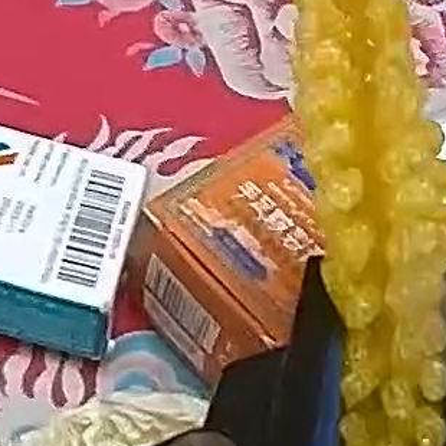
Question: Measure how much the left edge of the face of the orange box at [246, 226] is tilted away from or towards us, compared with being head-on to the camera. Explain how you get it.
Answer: Normal (right, down, forward): x=0.13, y=-0.55, z=-0.83
Result: 10 degrees towards

